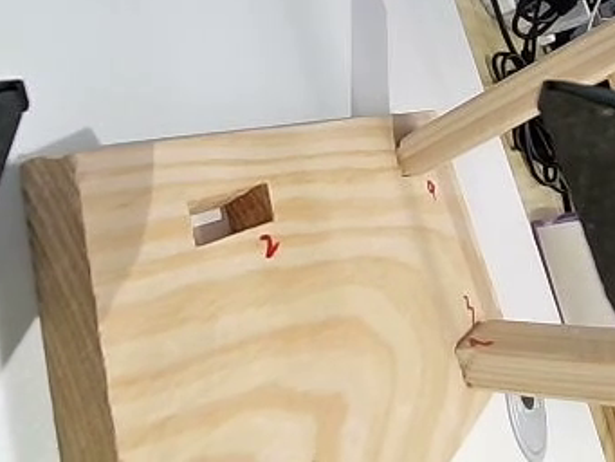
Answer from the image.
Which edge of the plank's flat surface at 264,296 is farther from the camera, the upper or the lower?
Upper.
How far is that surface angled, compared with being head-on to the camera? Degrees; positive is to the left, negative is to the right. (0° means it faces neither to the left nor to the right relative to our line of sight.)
-48
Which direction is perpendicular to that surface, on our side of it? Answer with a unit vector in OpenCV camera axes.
[0.78, -0.17, -0.60]
